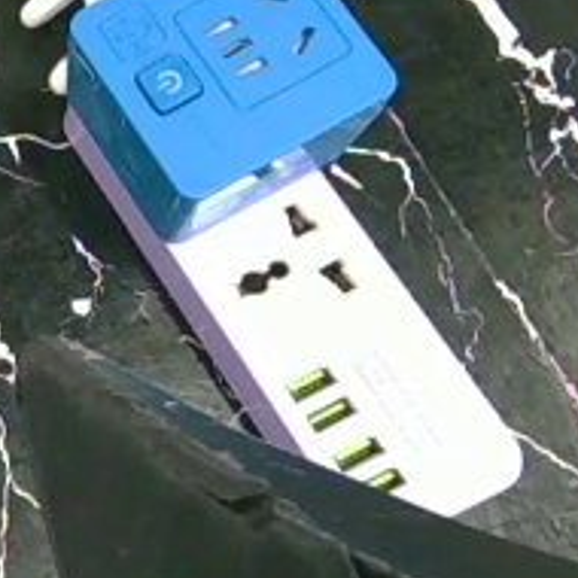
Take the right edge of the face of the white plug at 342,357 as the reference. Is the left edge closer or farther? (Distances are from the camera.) closer
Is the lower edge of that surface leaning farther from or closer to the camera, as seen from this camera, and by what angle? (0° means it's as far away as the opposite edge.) 8° closer
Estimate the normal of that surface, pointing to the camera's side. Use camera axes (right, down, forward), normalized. (0.20, -0.18, -0.96)
